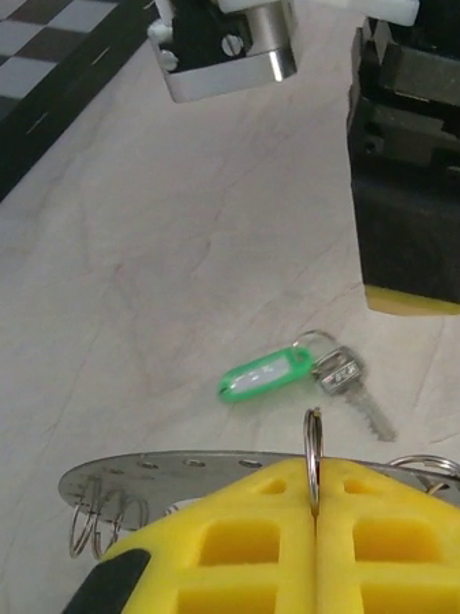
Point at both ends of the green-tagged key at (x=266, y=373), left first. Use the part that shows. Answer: (x=218, y=392) and (x=312, y=355)
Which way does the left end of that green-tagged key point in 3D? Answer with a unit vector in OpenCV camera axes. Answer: x=-0.94, y=0.35, z=0.02
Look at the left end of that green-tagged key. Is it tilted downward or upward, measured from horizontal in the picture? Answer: Down
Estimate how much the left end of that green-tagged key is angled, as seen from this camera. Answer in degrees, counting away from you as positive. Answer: 0
